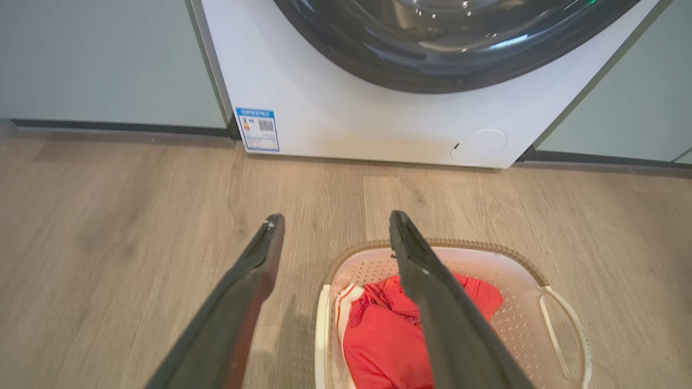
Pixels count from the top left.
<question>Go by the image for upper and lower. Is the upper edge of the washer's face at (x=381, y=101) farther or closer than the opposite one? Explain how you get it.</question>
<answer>Normal (right, down, forward): [0.00, 0.86, -0.52]
Result: Closer</answer>
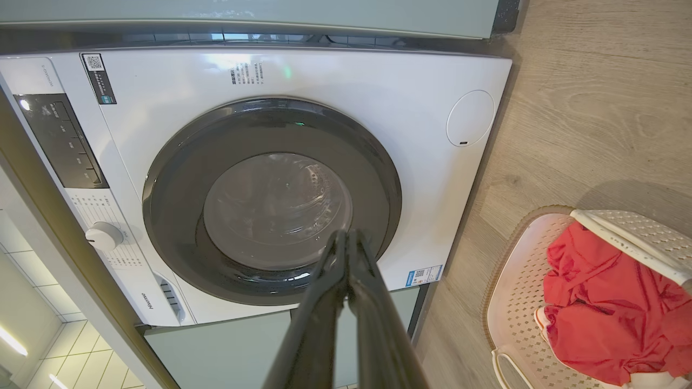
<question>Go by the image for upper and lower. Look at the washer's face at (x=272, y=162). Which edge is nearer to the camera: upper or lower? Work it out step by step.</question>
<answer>Normal (right, down, forward): [0.21, 0.50, -0.84]
Result: Upper</answer>
